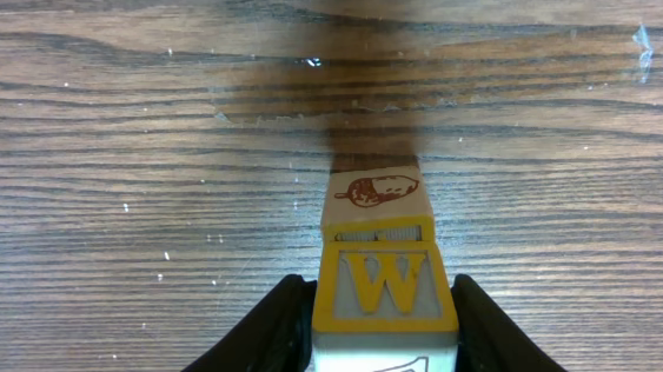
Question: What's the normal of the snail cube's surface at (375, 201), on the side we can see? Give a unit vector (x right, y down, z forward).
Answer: x=-0.14, y=-0.82, z=-0.56

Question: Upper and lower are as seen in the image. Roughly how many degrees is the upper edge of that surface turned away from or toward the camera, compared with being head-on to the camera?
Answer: 52° away.

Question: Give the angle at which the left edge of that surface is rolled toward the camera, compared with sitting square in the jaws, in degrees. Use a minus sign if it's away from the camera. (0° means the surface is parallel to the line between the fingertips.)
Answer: -6

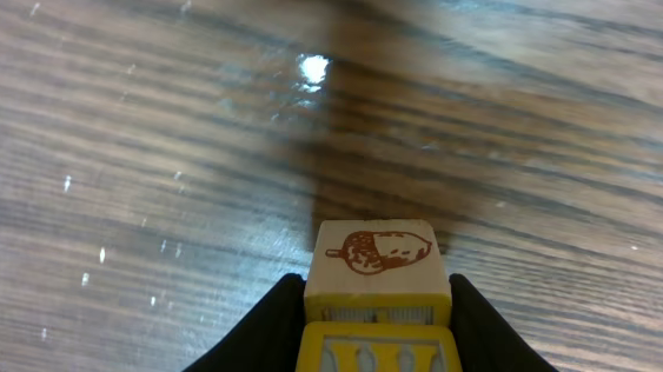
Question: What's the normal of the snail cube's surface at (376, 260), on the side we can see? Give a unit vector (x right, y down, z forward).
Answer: x=-0.06, y=-0.90, z=-0.43

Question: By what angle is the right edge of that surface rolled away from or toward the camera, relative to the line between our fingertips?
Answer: 2° toward.

